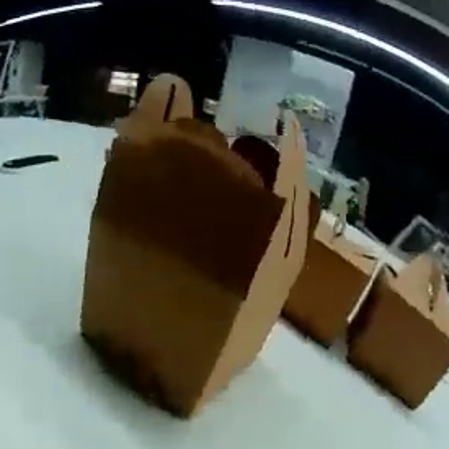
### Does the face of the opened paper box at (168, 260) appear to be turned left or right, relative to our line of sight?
Left

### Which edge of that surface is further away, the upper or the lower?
Lower

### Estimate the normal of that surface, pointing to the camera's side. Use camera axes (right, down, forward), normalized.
[-0.43, 0.09, -0.90]

